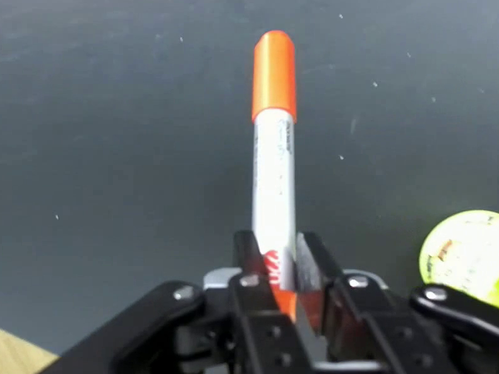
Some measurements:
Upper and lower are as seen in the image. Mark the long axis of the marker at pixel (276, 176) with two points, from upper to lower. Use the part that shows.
(273, 31) and (278, 315)

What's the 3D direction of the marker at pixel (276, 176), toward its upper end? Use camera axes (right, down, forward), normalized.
(0.00, -0.90, 0.43)

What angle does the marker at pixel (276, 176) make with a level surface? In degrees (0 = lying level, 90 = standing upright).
38 deg

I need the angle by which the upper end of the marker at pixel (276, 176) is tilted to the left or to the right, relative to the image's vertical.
1 deg to the left

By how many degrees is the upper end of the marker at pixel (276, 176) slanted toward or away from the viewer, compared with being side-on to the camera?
30 deg away from the viewer

